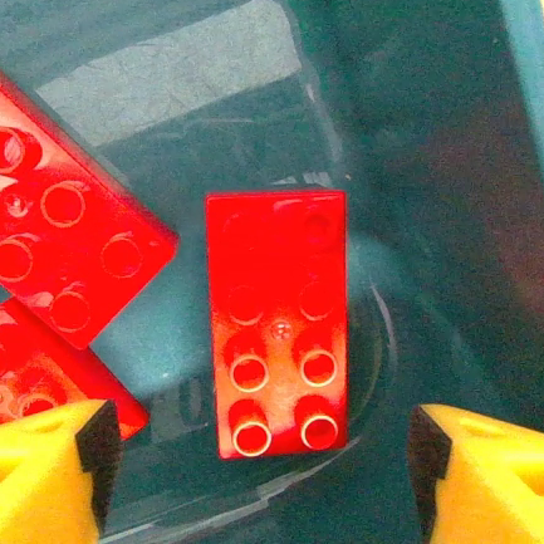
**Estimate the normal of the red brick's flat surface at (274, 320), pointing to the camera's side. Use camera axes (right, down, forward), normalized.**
[0.07, 0.19, -0.98]

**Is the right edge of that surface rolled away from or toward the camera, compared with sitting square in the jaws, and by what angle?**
3° away

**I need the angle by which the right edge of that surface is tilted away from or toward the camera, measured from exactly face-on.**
5° away

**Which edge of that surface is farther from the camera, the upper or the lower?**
lower

